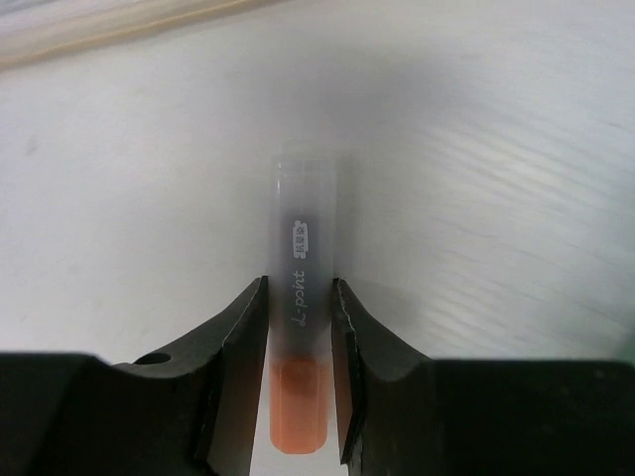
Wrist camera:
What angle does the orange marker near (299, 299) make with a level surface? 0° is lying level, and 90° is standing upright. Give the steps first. Ends: lower (297, 453); upper (302, 158)
Axis, upper to lower (right, down, forward): (-0.02, 0.99, 0.12)
Up: (-0.18, 0.28, -0.94)
Result: 10 deg.
